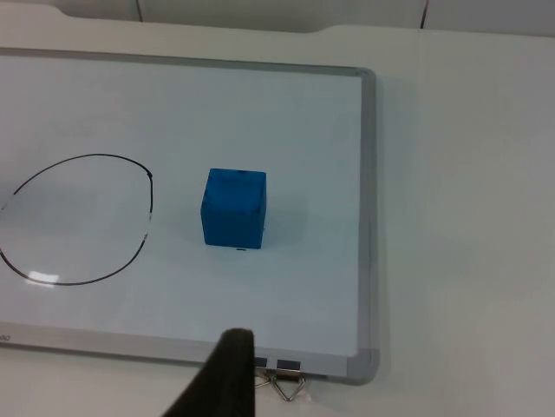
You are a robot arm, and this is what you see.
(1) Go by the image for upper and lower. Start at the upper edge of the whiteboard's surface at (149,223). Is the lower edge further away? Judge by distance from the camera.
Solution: No
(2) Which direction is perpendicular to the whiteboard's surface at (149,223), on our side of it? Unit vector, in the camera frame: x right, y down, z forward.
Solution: [-0.01, -0.66, -0.75]
